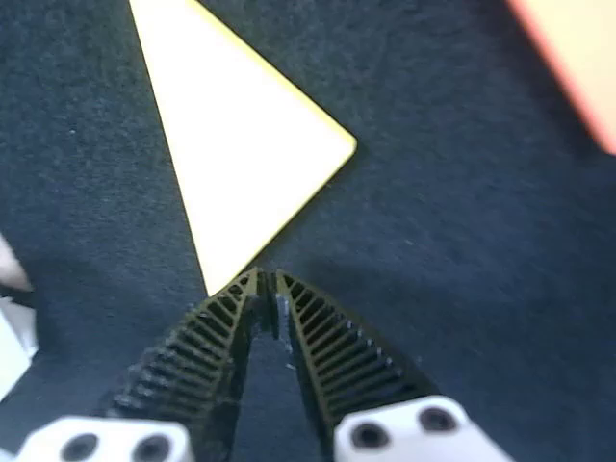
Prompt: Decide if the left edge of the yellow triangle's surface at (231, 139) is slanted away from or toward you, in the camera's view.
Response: away from me

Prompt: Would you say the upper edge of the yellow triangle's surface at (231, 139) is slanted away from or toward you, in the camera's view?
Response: toward me

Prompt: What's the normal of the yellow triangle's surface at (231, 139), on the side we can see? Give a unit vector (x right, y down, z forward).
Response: [-0.15, 0.48, -0.86]

